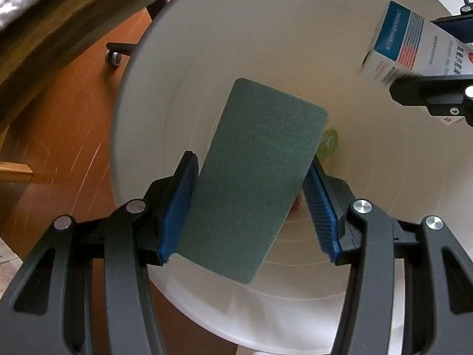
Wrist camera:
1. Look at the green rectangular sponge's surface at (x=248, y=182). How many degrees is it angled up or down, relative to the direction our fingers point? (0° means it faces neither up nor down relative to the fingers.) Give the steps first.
Normal (right, down, forward): x=-0.15, y=0.22, z=-0.96
Fingers: x=0.03, y=-0.55, z=0.84
Result: up by 20 degrees
